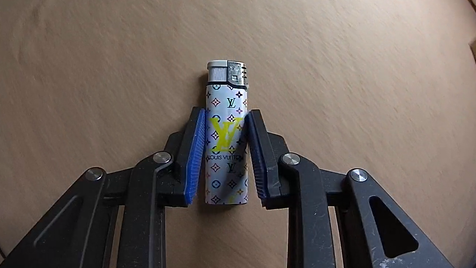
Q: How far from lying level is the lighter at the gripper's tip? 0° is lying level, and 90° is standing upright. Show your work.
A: Ends: upper 226,60; lower 226,205
Axis, lower to upper (right, down, forward): (-0.01, -1.00, 0.04)
Up: (0.15, -0.07, -0.99)
Result: 1°
